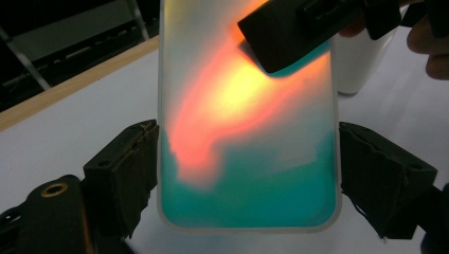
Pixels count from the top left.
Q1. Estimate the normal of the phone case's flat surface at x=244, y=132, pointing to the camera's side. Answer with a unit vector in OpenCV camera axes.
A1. [-0.07, -0.10, -0.99]

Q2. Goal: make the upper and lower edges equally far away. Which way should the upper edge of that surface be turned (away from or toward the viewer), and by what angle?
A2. turn it 4° toward the viewer

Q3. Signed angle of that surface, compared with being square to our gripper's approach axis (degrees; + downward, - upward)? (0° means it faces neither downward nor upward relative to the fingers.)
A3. -23

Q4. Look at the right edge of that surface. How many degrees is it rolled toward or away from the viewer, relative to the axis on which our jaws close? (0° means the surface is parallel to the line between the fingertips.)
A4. 4° toward

